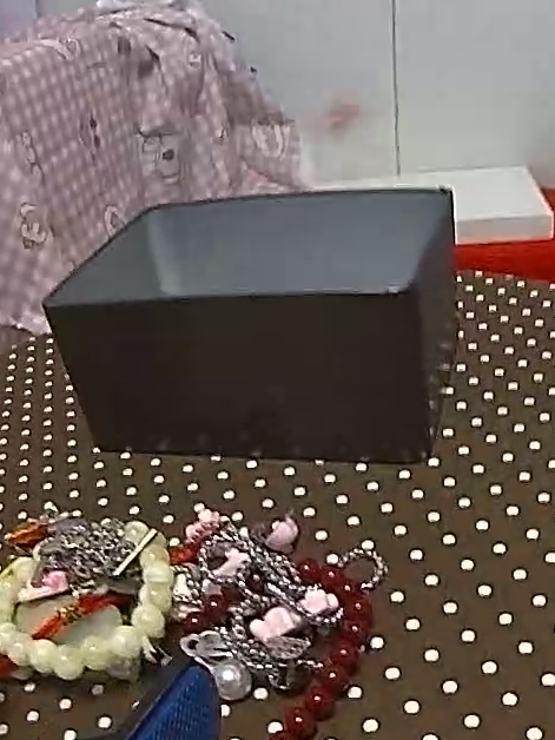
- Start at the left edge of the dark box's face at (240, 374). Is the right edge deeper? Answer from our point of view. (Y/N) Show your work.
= Normal (right, down, forward): x=-0.31, y=0.56, z=-0.77
Result: N
